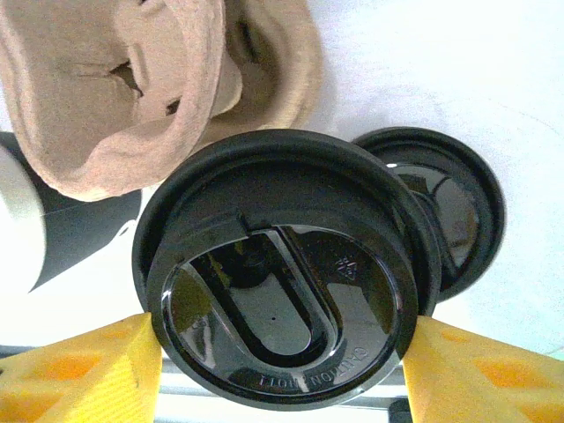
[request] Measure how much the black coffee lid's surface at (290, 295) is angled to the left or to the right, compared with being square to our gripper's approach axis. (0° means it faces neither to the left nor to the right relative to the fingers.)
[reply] left by 2 deg
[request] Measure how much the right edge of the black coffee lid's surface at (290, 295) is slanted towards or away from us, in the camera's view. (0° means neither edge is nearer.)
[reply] towards by 1 deg
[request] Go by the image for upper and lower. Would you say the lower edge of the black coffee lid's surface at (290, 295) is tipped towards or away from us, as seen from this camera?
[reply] away
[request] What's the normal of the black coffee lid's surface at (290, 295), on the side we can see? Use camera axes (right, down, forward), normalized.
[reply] (-0.03, 0.41, -0.91)
